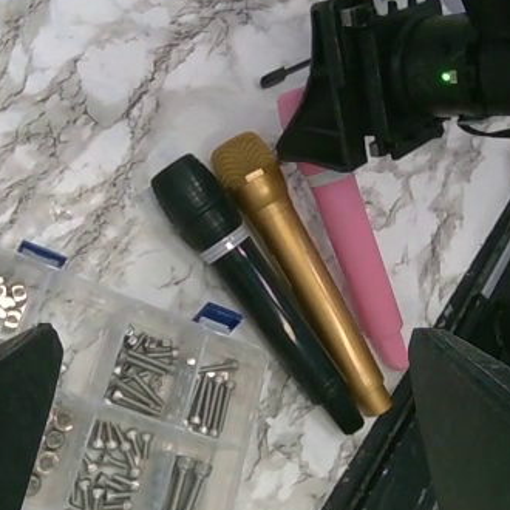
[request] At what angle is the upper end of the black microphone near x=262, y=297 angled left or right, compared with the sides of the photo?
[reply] 35 degrees left
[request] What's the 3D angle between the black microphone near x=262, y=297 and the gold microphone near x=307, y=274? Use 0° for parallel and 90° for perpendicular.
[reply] 7 degrees
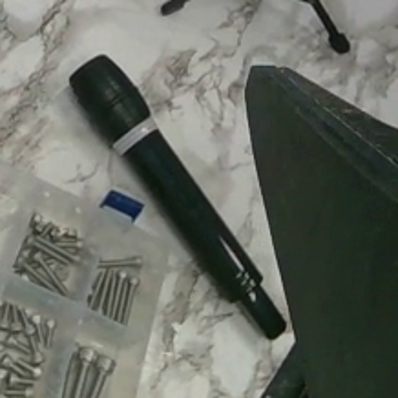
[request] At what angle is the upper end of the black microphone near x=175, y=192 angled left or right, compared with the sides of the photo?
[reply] 35 degrees left
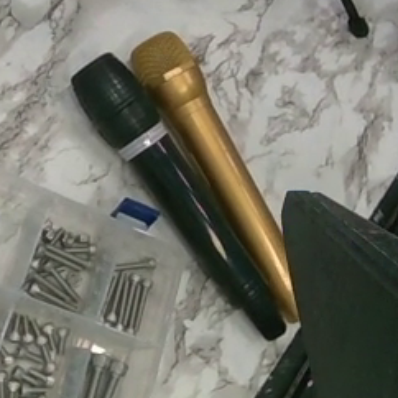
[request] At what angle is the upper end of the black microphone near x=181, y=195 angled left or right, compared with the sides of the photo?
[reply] 35 degrees left
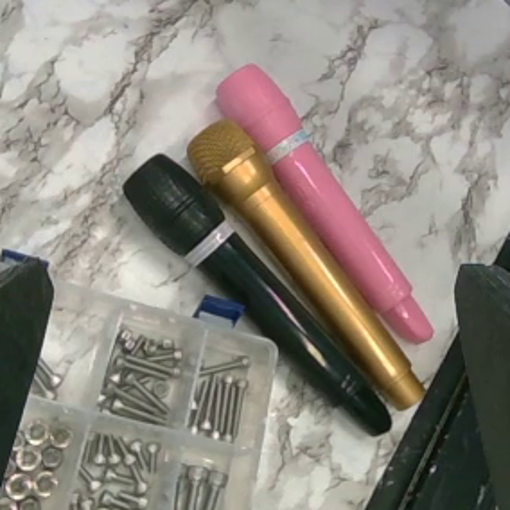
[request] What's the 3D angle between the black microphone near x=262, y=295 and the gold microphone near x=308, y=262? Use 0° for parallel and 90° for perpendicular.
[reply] 6 degrees
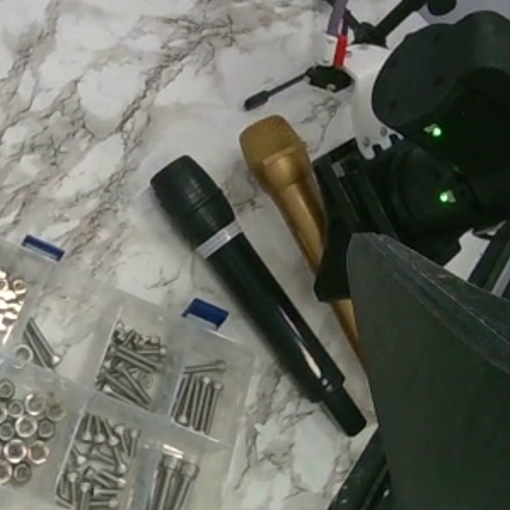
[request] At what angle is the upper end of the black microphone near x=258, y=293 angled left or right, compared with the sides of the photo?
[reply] 36 degrees left
